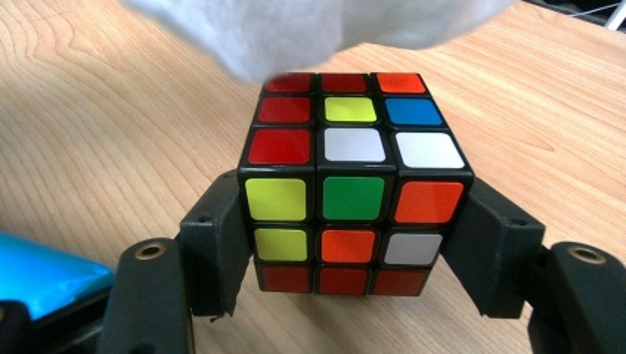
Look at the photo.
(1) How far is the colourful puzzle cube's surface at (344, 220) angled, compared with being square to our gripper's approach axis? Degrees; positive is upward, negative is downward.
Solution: -19
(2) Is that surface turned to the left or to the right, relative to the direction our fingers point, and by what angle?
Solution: Left by 1 degree.
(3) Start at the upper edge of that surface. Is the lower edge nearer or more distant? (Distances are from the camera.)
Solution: More distant.
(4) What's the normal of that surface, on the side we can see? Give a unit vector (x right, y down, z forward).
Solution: x=-0.01, y=0.60, z=-0.80
